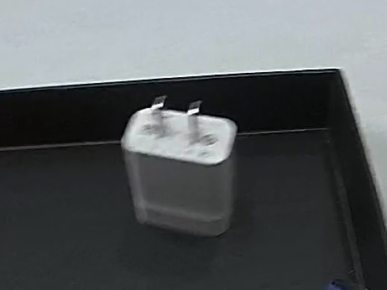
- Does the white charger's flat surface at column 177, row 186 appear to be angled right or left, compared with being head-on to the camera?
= Left.
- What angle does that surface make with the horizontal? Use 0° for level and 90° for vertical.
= 88°.
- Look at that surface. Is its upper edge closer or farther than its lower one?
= Closer.
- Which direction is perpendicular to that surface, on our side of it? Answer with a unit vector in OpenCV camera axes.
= x=-0.25, y=0.71, z=-0.66
